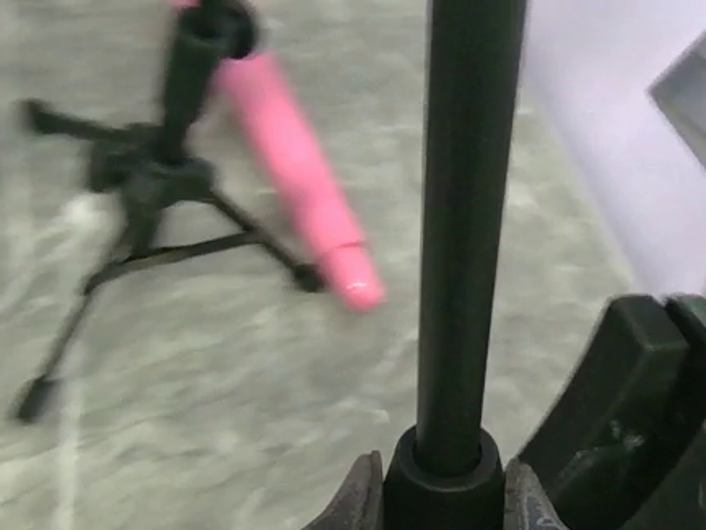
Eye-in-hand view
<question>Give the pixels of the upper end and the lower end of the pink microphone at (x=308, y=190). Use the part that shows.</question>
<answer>(x=239, y=56) and (x=369, y=309)</answer>
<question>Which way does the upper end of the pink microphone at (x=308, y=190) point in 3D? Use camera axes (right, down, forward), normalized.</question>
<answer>x=-0.43, y=-0.86, z=0.28</answer>
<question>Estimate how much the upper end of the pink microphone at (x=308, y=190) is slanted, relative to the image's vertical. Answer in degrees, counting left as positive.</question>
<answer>27</answer>
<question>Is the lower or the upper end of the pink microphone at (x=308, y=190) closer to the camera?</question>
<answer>lower</answer>
